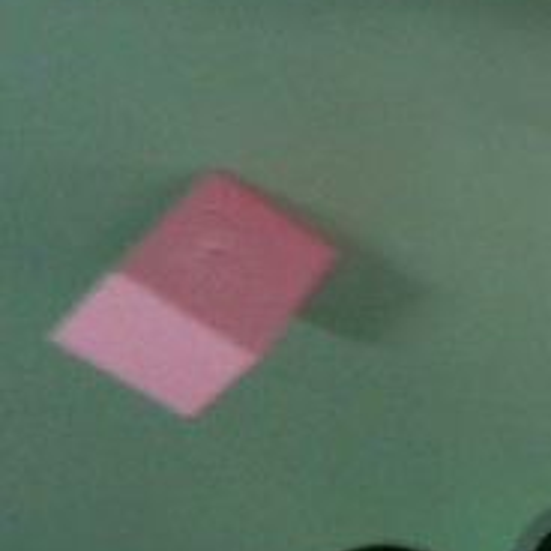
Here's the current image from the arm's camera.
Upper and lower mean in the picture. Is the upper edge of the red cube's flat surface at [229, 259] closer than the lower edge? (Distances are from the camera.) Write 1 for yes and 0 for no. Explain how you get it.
Normal (right, down, forward): [0.38, -0.41, -0.83]
Result: 0
